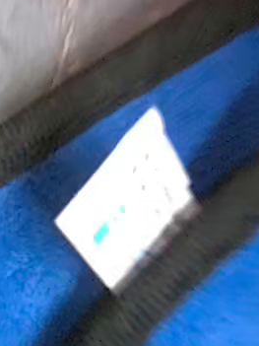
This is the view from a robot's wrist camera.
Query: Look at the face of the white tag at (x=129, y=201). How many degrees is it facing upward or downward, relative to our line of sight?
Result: up by 10°
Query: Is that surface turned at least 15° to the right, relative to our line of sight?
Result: yes
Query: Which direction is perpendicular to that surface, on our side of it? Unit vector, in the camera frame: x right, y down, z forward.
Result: [0.40, -0.20, -0.89]
